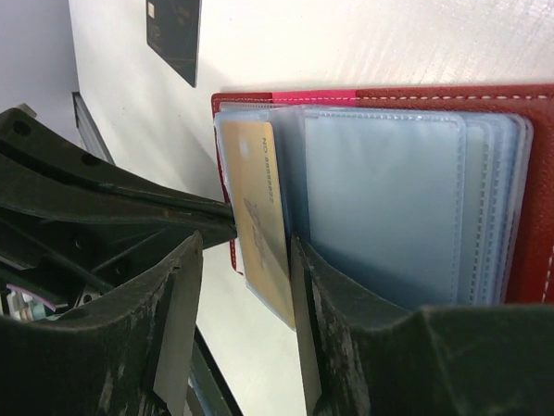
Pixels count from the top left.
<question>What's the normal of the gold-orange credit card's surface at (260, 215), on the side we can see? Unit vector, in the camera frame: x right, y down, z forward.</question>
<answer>x=-0.85, y=0.26, z=-0.46</answer>
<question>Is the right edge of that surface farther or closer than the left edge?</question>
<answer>closer</answer>
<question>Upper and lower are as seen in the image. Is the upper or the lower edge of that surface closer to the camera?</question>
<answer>upper</answer>
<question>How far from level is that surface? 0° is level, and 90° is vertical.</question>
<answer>6°</answer>
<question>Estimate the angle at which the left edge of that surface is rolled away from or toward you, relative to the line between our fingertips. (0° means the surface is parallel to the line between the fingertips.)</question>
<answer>61° away</answer>
